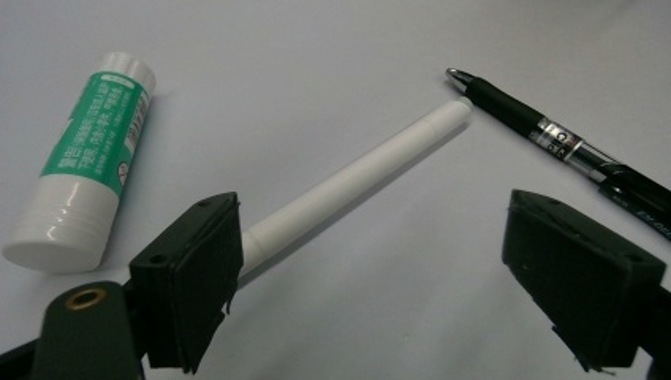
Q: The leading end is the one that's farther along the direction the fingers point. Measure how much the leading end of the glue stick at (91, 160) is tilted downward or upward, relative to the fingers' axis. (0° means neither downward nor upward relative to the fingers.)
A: 39 deg upward.
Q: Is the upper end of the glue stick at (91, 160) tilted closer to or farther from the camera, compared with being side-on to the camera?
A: Farther from the camera.
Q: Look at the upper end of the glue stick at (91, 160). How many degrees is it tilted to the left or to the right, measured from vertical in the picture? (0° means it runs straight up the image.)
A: 21 deg to the right.
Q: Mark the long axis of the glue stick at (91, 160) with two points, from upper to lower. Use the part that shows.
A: (131, 56) and (47, 271)
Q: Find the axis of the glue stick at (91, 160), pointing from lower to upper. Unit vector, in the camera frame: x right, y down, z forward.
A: (-0.09, -0.83, 0.55)
